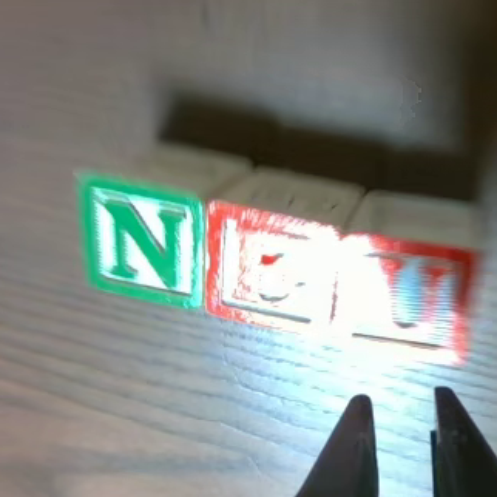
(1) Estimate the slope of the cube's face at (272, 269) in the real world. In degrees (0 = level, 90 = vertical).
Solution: 1 deg
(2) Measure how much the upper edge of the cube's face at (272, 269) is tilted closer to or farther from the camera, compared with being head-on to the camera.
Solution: Closer by 25 deg
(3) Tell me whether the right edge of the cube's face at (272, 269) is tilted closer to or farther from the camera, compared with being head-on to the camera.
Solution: Closer
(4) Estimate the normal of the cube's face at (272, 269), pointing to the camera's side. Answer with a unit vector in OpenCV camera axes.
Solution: x=-0.37, y=0.37, z=-0.85
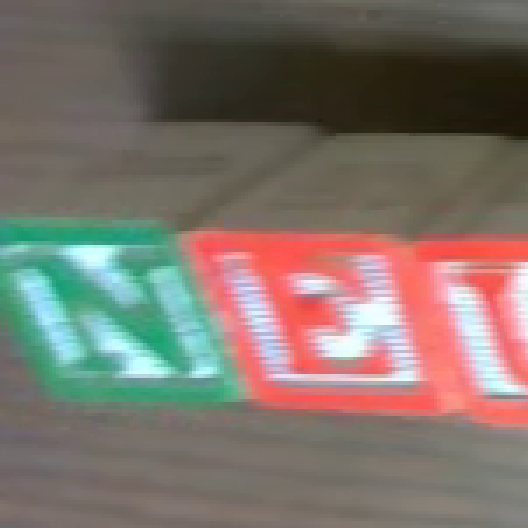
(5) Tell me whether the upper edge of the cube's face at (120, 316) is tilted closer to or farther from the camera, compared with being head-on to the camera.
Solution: Closer
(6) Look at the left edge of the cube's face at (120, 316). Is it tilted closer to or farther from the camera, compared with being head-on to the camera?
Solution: Farther
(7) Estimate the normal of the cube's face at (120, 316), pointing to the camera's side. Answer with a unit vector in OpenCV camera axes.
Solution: x=-0.55, y=0.53, z=-0.65
